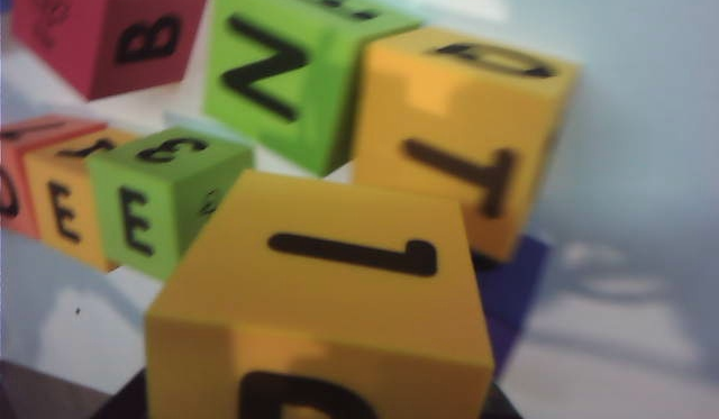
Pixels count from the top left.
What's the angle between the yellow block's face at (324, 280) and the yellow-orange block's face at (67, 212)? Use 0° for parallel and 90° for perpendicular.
89°
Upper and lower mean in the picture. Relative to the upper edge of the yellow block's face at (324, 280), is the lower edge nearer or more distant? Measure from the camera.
nearer
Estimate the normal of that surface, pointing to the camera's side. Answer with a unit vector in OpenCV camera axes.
(0.12, -0.87, -0.48)
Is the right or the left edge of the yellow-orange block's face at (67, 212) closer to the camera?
the right edge
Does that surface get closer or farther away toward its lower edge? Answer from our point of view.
farther away
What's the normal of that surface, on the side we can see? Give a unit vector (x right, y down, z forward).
(-0.47, 0.40, -0.78)
